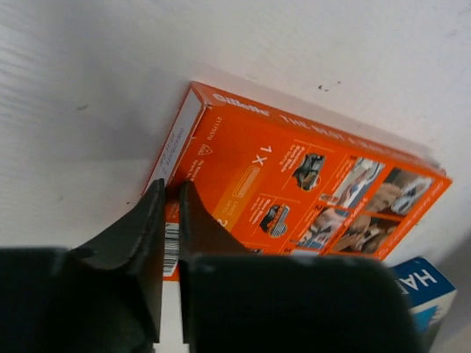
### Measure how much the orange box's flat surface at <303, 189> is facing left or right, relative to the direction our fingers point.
right by 19°

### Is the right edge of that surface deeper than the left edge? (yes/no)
yes

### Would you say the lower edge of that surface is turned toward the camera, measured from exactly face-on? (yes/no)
no

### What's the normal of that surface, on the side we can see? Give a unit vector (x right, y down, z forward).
(0.39, 0.55, -0.74)

